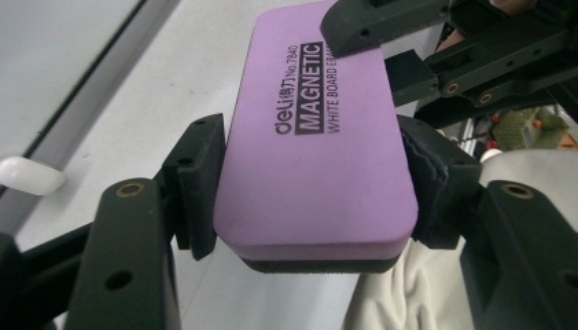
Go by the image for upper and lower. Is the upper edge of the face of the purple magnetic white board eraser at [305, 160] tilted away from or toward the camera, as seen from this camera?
Away from the camera
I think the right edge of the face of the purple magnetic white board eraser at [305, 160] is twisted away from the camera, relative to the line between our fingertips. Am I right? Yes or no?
No
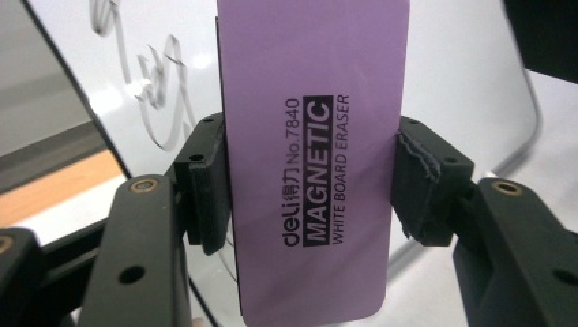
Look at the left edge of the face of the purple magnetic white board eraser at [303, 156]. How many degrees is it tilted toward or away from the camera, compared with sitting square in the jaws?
5° toward the camera
